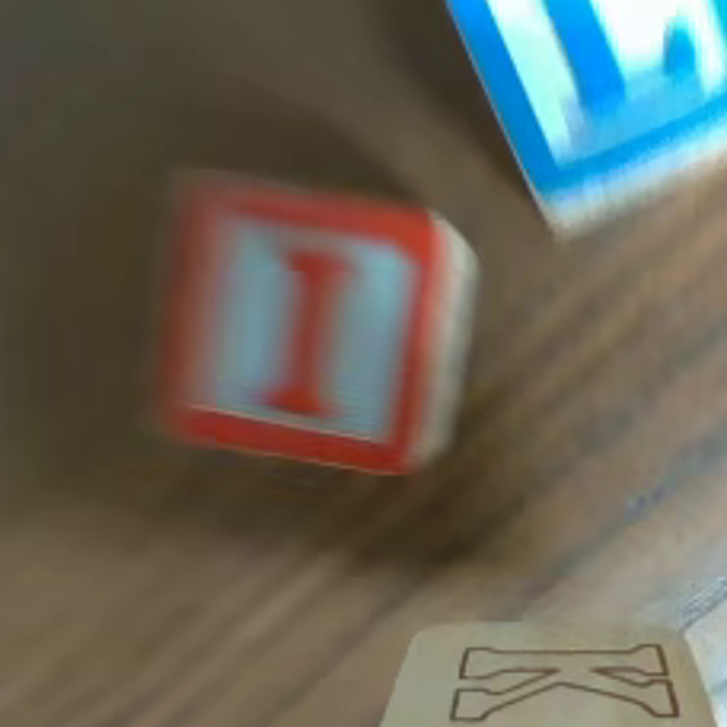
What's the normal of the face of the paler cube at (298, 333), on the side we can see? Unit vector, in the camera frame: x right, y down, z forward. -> [-0.19, 0.05, -0.98]
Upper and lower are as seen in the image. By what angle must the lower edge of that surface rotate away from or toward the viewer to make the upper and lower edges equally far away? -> turn it toward the viewer by 1 degree
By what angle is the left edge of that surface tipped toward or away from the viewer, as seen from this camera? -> away by 14 degrees
